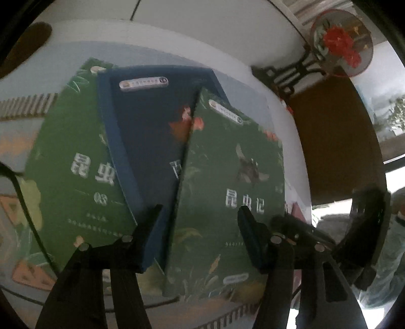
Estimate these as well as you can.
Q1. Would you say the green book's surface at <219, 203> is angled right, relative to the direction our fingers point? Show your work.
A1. Normal (right, down, forward): x=0.53, y=-0.27, z=-0.81
Fingers: x=-0.02, y=-0.24, z=0.97
Result: yes

